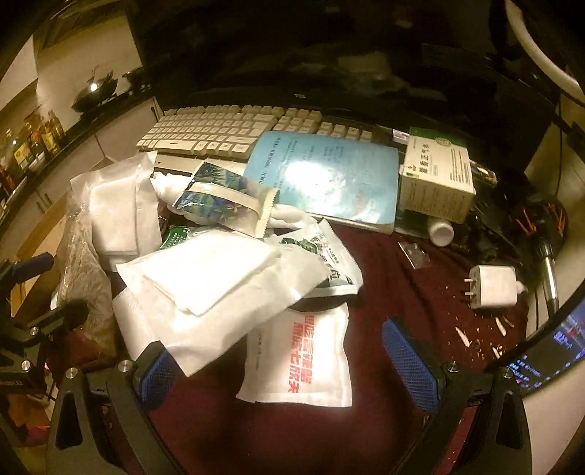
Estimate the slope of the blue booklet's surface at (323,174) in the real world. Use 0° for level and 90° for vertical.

20°

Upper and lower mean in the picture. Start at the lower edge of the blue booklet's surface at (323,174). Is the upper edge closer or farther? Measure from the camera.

Farther

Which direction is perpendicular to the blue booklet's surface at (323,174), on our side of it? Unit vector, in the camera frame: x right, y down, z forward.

(-0.18, -0.33, -0.93)

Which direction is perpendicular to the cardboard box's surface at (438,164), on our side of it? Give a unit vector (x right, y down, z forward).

(-0.28, -0.56, -0.78)

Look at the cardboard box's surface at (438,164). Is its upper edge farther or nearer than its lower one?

Farther

